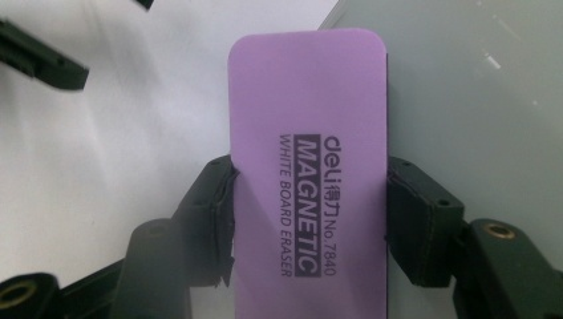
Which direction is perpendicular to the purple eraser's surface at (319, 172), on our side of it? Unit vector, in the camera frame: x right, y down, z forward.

x=-0.07, y=0.03, z=-1.00

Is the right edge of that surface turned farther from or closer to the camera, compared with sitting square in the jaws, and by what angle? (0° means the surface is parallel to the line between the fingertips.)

closer by 4°

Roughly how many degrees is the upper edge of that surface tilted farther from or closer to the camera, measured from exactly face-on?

closer by 4°

